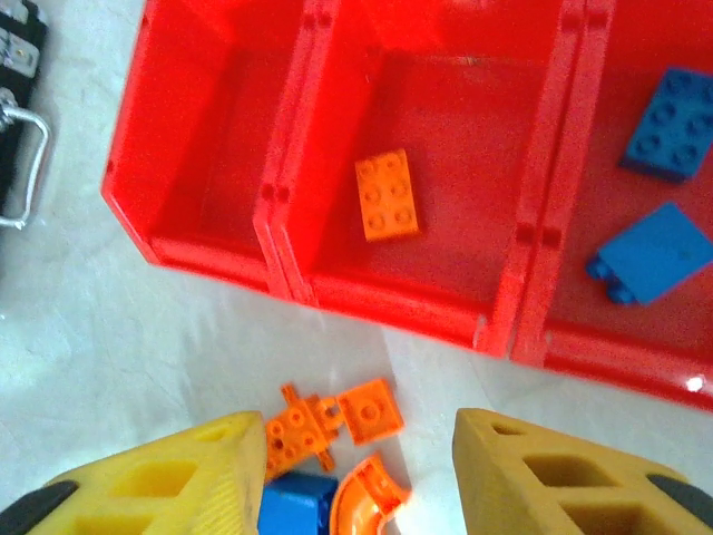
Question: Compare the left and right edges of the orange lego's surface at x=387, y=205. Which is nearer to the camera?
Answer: the right edge

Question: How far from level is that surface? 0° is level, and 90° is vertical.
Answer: 3°

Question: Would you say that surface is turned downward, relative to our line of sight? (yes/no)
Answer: no

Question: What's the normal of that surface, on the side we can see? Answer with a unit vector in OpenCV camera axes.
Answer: x=-0.30, y=-0.08, z=-0.95

